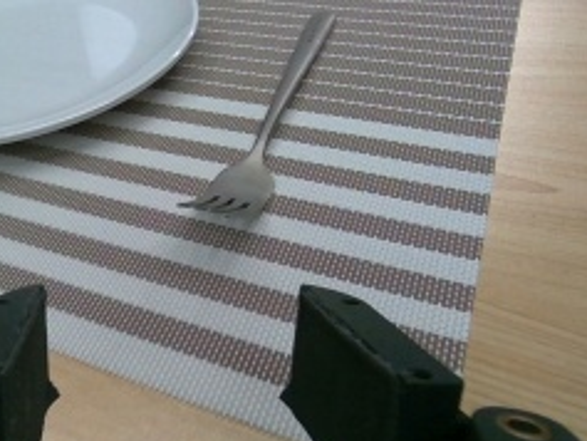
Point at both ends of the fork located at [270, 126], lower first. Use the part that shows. [225, 227] and [323, 9]
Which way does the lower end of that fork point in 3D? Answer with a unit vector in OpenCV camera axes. [-0.21, 0.66, -0.72]
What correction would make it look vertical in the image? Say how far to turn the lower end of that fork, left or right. turn it right by 24°
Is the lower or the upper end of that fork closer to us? lower
